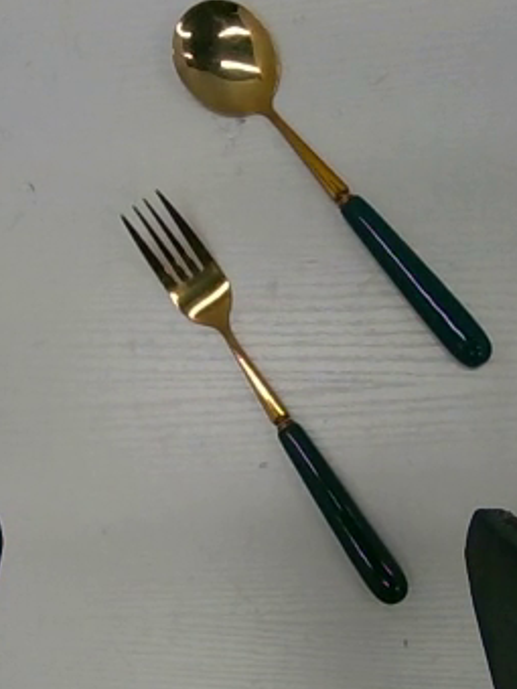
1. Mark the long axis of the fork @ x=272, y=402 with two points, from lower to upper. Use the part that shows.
x=397, y=602 and x=144, y=199
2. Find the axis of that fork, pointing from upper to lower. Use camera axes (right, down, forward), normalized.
[0.52, 0.82, -0.21]
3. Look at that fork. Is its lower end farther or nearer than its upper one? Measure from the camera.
Nearer
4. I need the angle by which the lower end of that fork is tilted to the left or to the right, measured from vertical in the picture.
To the right by 32°
